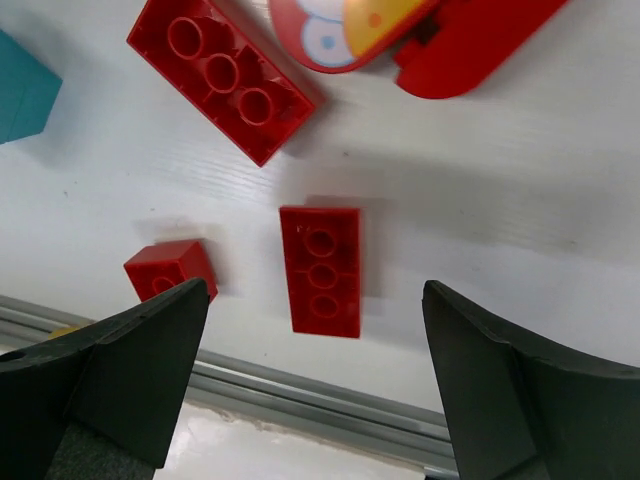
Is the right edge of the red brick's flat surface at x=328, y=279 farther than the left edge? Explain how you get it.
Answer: Normal (right, down, forward): [-0.29, 0.42, -0.86]
Result: no
